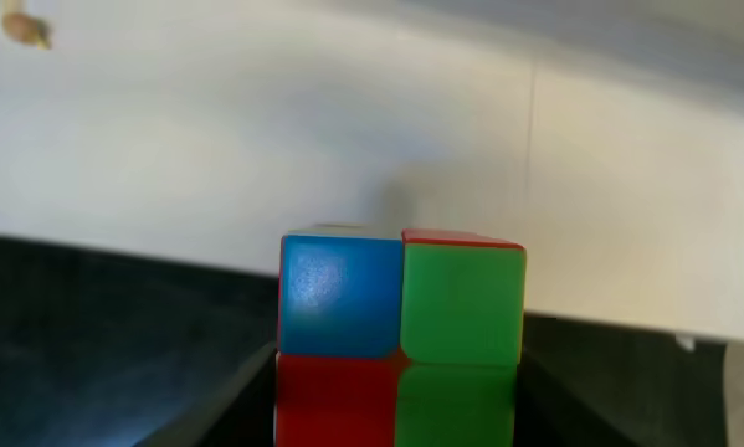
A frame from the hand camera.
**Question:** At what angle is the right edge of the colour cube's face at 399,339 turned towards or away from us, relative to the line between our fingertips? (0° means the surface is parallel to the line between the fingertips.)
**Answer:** 1 degree away from us

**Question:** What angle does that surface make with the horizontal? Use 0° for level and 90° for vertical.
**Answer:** 17 degrees

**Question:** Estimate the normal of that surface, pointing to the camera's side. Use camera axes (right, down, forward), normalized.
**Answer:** x=-0.04, y=0.01, z=-1.00

